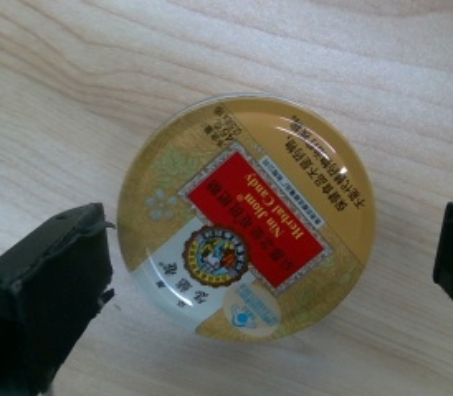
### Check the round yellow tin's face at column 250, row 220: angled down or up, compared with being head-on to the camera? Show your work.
Normal (right, down, forward): (-0.01, 0.25, -0.97)
Result: down

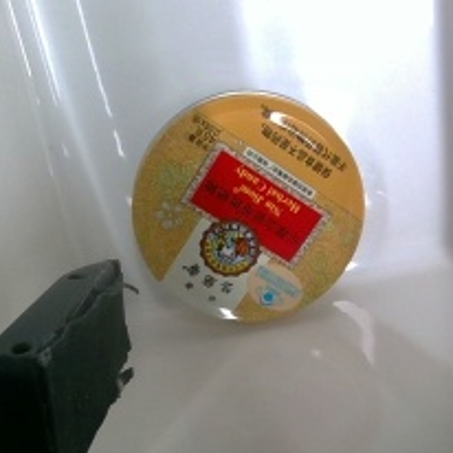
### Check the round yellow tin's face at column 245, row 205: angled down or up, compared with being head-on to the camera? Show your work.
Normal (right, down, forward): (0.01, 0.27, -0.96)
Result: down

